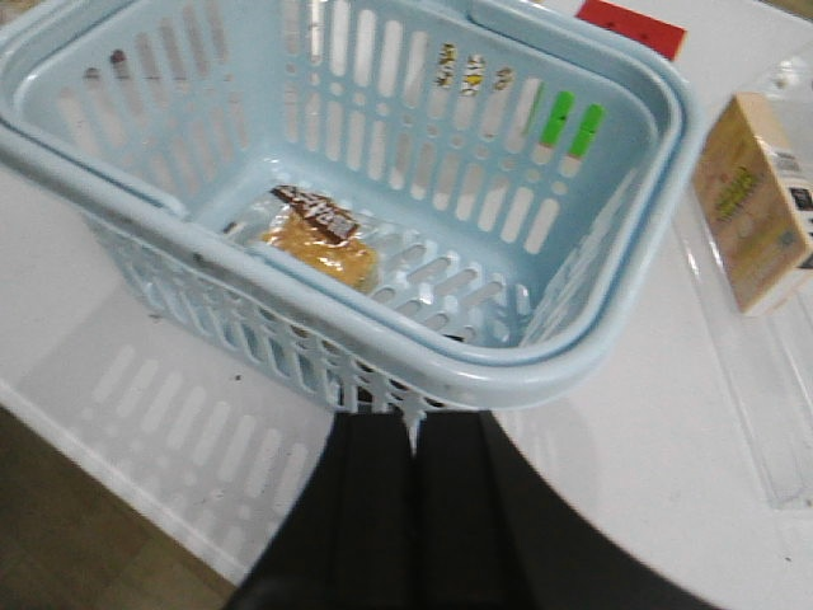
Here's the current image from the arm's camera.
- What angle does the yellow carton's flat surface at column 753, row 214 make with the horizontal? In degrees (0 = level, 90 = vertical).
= 88°
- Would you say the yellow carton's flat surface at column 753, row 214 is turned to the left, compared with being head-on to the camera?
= yes
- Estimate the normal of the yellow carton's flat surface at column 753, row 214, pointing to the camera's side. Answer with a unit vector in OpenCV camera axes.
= [-0.99, -0.03, -0.12]
